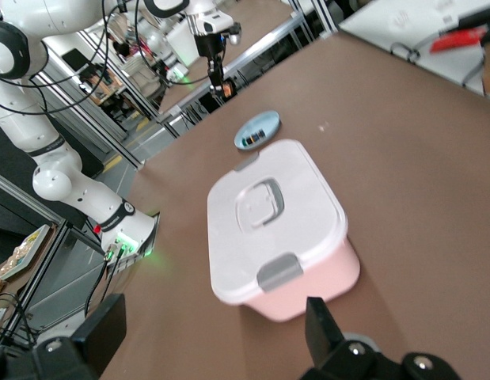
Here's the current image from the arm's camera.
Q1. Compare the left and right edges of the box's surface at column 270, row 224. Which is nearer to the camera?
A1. The right edge

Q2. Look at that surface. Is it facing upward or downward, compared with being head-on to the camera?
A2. Upward

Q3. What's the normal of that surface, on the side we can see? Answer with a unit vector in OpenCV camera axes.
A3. [-0.55, -0.64, -0.54]

